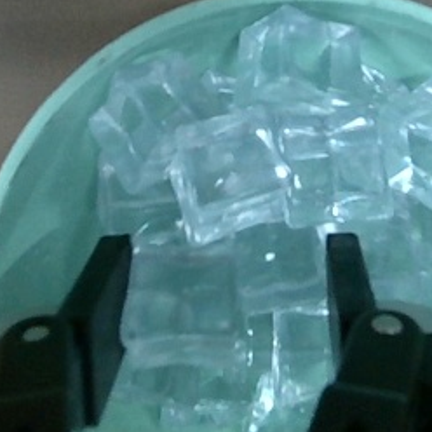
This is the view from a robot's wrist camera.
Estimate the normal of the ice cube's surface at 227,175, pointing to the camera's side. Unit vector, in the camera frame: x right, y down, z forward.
[-0.06, 0.30, -0.95]

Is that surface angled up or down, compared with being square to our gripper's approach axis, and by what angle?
up by 5°

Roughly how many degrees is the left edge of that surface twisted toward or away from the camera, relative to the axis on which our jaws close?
0°

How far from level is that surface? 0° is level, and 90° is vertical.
7°

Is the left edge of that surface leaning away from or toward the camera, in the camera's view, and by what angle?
away from the camera by 3°

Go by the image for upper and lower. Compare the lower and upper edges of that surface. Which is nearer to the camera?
the upper edge

